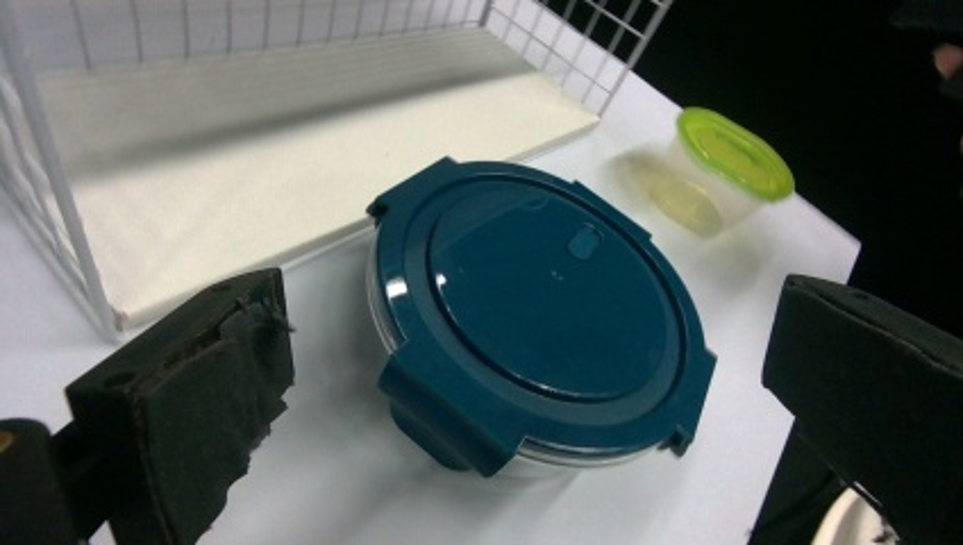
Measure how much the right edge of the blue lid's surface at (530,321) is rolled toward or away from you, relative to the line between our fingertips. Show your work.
Normal (right, down, forward): (0.35, -0.61, -0.71)
Line between the fingertips: (1.00, 0.00, 0.00)
Result: away by 20 degrees

